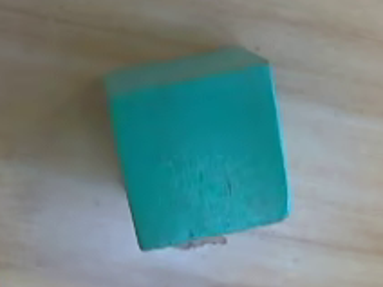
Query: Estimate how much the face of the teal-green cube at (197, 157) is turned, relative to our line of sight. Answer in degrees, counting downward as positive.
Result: 14
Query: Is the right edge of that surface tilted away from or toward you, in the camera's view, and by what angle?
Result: Away by 9 degrees
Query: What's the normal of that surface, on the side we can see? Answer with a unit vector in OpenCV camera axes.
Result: [0.14, 0.22, -0.97]
